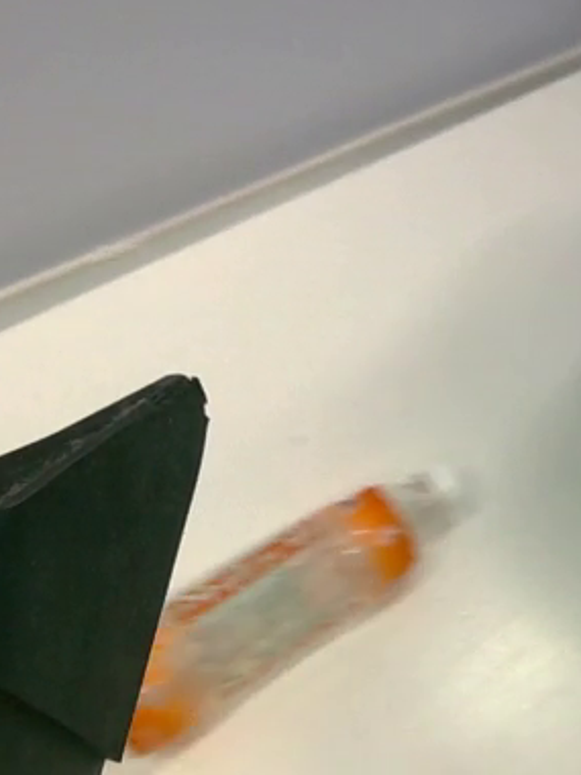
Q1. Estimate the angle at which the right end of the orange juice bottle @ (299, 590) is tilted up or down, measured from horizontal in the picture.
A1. up by 37 degrees

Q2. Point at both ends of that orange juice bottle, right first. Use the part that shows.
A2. (453, 473) and (118, 728)

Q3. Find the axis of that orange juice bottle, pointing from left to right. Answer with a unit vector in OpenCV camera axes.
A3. [0.83, -0.53, 0.21]

